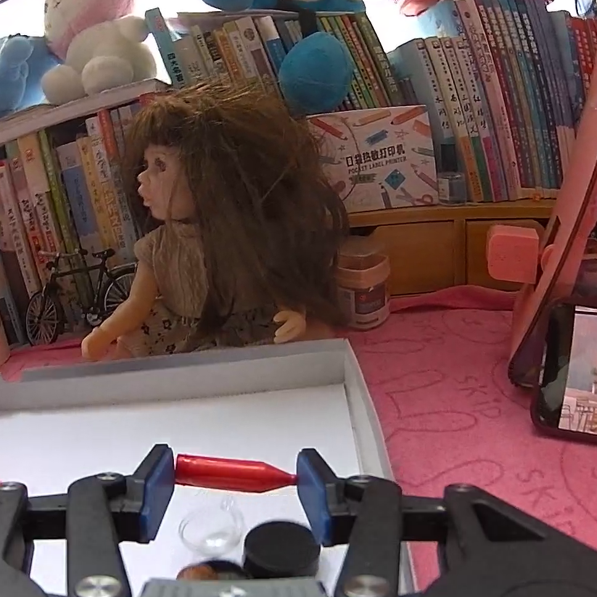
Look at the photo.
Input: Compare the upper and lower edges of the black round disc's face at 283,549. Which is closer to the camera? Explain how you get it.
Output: Normal (right, down, forward): x=0.01, y=-0.96, z=-0.27
Result: Lower.
